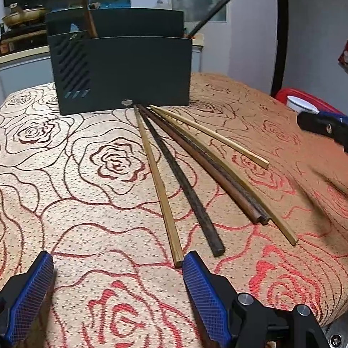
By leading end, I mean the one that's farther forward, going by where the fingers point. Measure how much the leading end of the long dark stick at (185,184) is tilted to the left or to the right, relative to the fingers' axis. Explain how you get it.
Ends: upper (143,116); lower (221,255)
Axis, lower to upper (right, down, forward): x=-0.32, y=-0.58, z=0.75
Fingers: x=-0.26, y=-0.15, z=0.95
Result: 8 deg left
